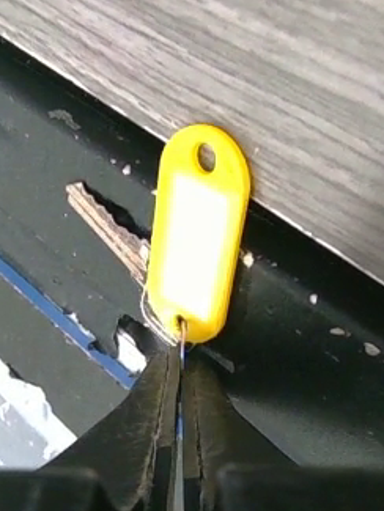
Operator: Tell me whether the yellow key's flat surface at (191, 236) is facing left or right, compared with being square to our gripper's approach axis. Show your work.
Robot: Normal (right, down, forward): (-0.64, 0.32, -0.70)
Fingers: (0.00, -0.72, 0.70)
Result: Left
